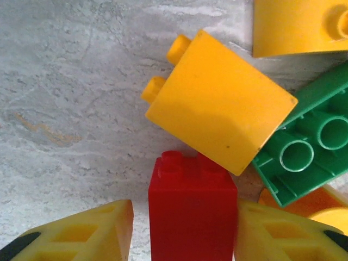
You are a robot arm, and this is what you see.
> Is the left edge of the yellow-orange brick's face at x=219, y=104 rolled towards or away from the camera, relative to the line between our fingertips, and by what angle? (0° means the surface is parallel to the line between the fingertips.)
0 degrees
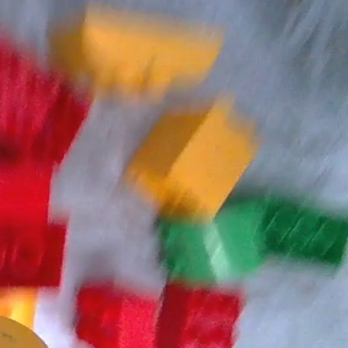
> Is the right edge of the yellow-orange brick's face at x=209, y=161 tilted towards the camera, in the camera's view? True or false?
False
